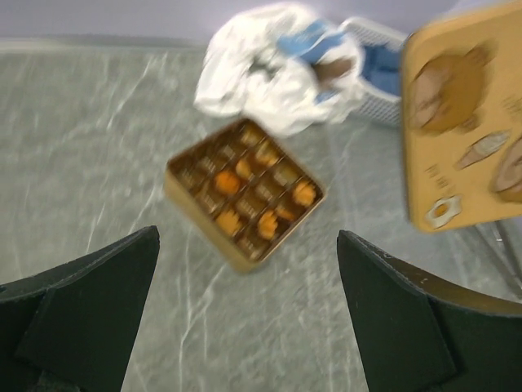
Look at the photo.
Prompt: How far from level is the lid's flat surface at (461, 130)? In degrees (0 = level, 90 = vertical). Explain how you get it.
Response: Normal (right, down, forward): [-0.01, 0.58, -0.82]
Up: [0.33, -0.45, -0.83]
Result: 66 degrees

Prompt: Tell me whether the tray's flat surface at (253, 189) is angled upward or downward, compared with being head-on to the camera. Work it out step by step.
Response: Normal (right, down, forward): [0.30, -0.44, -0.85]
Result: up

